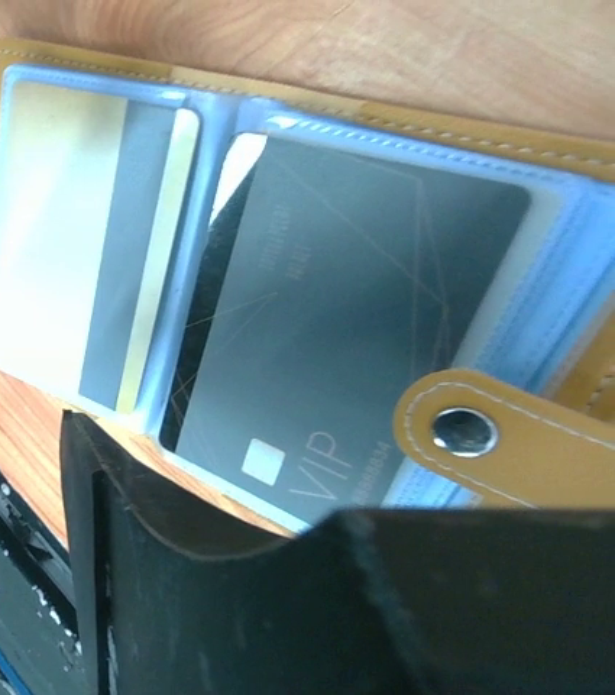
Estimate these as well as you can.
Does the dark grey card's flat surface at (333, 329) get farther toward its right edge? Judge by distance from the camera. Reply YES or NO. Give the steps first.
Normal (right, down, forward): [-0.33, 0.32, -0.89]
Result: NO
